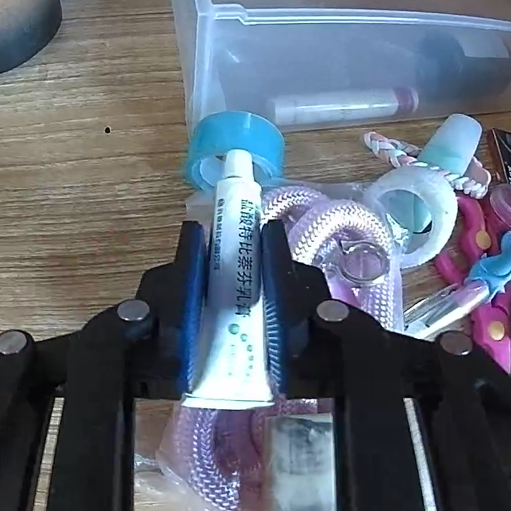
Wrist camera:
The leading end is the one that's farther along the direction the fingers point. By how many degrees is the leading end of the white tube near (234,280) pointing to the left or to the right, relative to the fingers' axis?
To the right by 2 degrees.
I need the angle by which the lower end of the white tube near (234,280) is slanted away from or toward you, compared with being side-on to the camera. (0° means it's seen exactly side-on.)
Toward me by 30 degrees.
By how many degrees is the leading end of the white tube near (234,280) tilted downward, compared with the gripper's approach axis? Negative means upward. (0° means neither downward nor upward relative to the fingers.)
-27
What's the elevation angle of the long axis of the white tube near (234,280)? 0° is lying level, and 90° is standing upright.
9 degrees.
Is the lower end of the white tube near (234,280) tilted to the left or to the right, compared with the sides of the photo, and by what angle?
To the left by 2 degrees.
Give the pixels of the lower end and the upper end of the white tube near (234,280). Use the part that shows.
(228,409) and (239,149)
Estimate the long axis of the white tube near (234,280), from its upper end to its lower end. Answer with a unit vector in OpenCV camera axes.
x=0.00, y=0.86, z=-0.51
